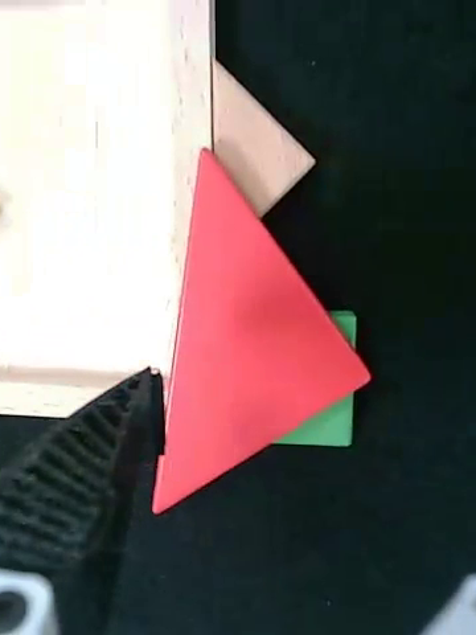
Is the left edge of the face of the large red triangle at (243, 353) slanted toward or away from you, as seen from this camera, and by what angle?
Away by 5 degrees
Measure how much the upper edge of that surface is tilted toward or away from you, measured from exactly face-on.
Toward by 16 degrees
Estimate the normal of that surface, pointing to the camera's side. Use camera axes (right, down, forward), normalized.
x=-0.08, y=0.22, z=-0.97
